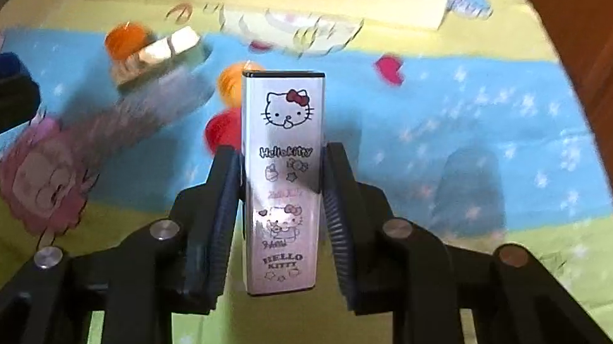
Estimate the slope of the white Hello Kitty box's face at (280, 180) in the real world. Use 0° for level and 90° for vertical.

38 degrees

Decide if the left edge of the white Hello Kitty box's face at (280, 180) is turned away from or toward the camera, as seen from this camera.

toward

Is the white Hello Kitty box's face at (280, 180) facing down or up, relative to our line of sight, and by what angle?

10 degrees down

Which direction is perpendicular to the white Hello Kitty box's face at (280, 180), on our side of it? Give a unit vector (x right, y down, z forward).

x=0.22, y=0.15, z=-0.96

